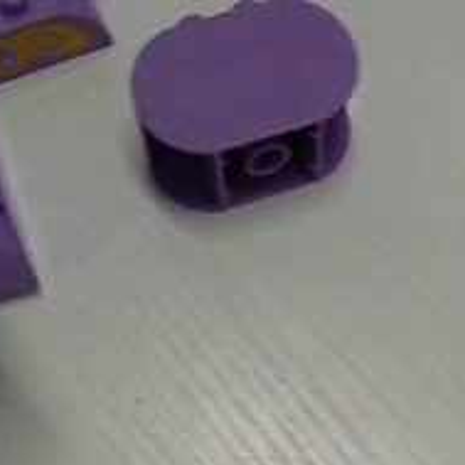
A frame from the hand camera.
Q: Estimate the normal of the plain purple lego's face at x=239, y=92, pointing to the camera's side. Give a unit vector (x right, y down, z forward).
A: x=-0.04, y=-0.46, z=-0.89
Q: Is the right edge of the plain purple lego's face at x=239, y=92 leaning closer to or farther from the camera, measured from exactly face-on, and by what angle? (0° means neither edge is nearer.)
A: Closer to the camera by 2°
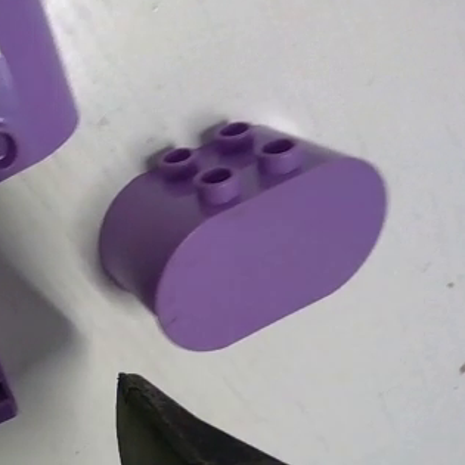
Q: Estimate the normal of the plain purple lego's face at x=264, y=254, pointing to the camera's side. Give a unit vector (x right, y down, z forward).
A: x=0.58, y=0.40, z=-0.71
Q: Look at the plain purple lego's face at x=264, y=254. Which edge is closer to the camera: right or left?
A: The left edge
